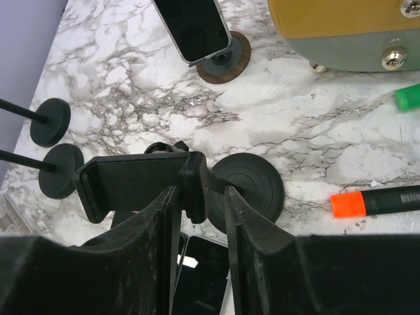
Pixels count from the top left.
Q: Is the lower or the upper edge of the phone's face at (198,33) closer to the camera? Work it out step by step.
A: Normal (right, down, forward): (-0.16, 0.66, -0.74)
Result: Upper
